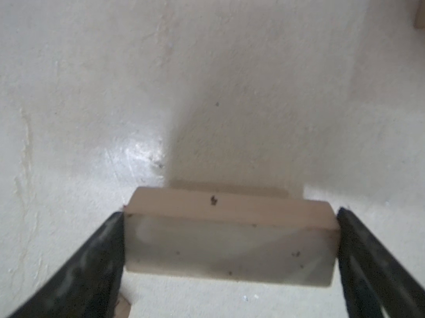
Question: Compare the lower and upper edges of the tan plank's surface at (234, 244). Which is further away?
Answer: The lower edge.

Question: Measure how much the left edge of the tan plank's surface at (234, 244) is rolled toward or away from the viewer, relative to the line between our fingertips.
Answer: Away from the viewer by 1°.

